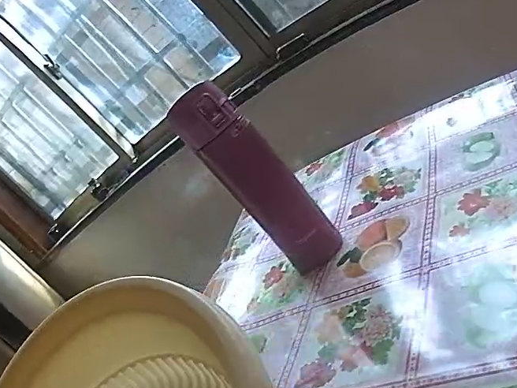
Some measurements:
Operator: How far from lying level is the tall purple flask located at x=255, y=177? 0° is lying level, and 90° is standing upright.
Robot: 89 degrees.
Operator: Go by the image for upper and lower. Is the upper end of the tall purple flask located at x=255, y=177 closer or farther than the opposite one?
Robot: Closer.
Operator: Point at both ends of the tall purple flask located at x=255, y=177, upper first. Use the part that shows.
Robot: x=182, y=95 and x=325, y=262
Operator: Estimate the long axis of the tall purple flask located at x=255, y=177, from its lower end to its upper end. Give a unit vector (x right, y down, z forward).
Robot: x=-0.61, y=-0.74, z=-0.28
